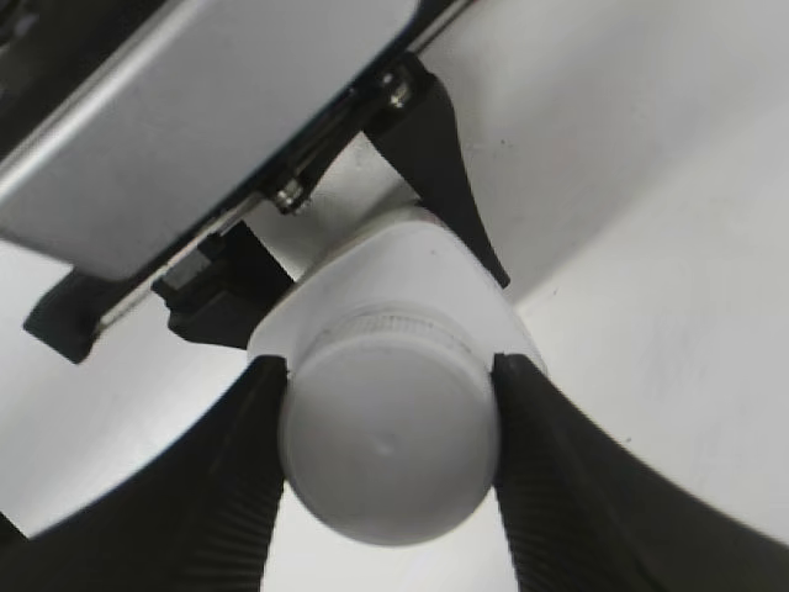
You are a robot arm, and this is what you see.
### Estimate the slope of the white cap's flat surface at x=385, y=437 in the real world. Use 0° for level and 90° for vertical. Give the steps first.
Normal (right, down, forward): x=-0.01, y=0.23, z=-0.97
Up: x=-0.08, y=0.26, z=-0.96
Result: 5°

